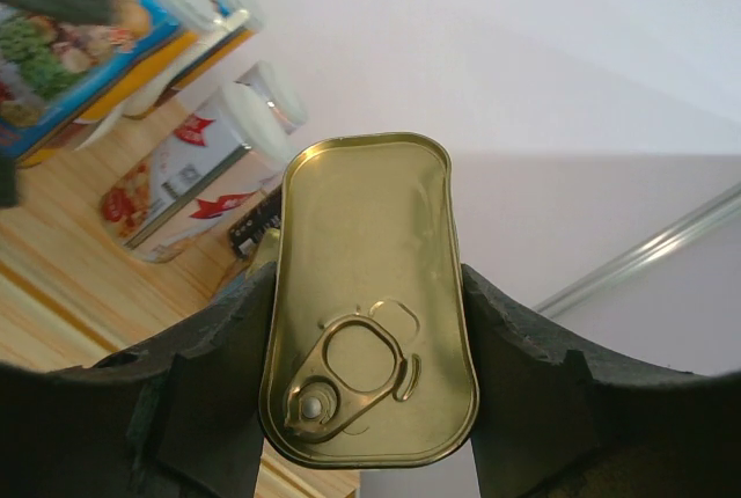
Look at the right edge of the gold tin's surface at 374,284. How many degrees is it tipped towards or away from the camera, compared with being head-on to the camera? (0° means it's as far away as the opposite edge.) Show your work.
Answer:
Normal (right, down, forward): (-0.12, -0.48, -0.87)
Result: 7° towards the camera
